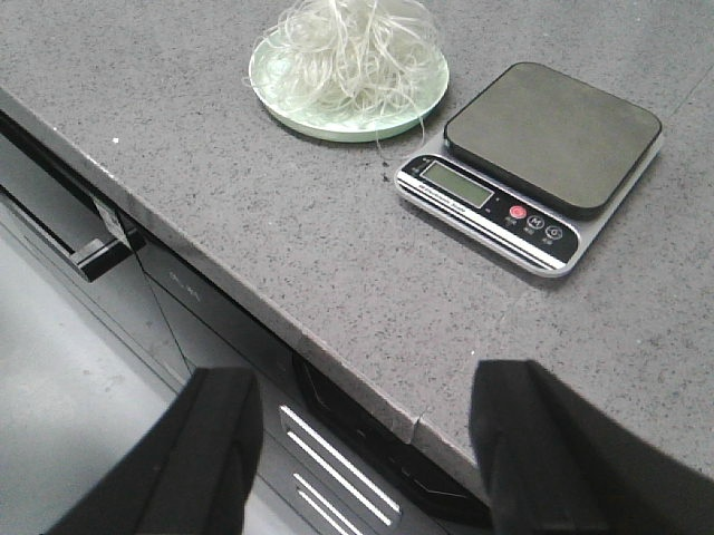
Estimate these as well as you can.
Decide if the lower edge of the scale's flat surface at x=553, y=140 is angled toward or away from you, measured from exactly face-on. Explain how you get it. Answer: Normal (right, down, forward): [0.03, -0.58, -0.81]
Result: toward
